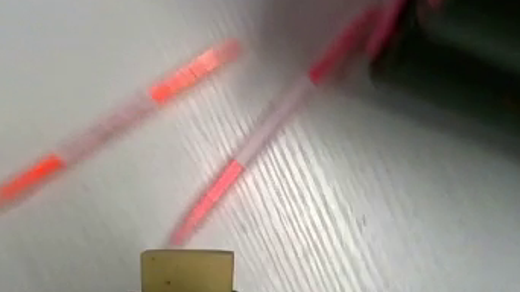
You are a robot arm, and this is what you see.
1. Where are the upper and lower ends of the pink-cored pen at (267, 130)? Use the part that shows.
(375, 5) and (169, 244)
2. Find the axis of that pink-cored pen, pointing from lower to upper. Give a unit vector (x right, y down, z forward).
(0.64, -0.74, 0.21)
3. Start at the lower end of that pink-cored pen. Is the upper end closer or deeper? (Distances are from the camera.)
Deeper.
